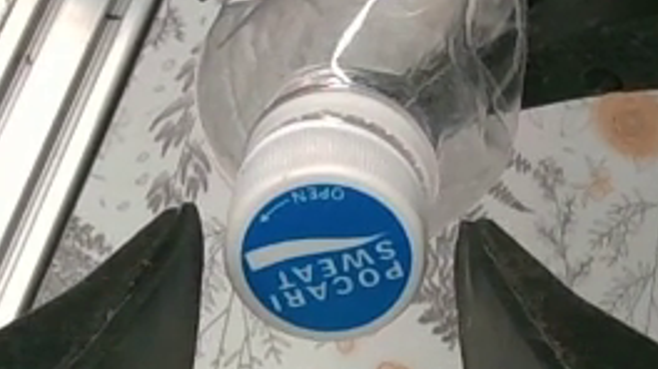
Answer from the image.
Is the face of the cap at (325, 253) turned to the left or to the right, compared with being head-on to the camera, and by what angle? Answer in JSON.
{"direction": "none", "degrees": 0}
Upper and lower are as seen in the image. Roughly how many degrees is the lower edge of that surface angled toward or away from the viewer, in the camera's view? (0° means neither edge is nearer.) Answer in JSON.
{"direction": "away", "degrees": 31}
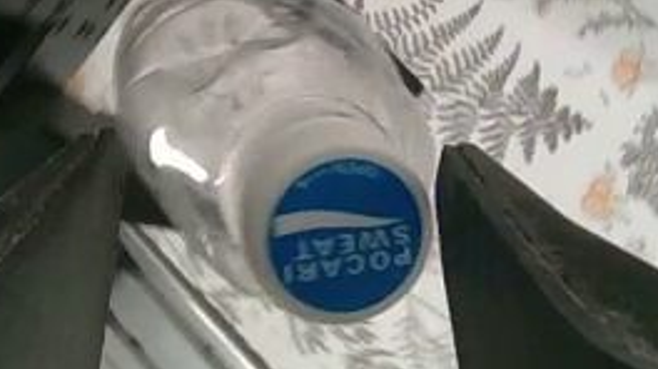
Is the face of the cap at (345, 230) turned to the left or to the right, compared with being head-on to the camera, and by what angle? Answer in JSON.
{"direction": "right", "degrees": 12}
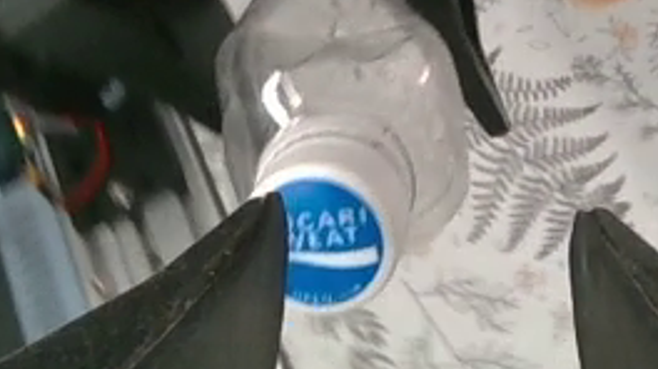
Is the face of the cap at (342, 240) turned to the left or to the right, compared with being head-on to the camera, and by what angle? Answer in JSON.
{"direction": "left", "degrees": 9}
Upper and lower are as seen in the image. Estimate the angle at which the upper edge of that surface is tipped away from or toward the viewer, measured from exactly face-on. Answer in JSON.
{"direction": "toward", "degrees": 22}
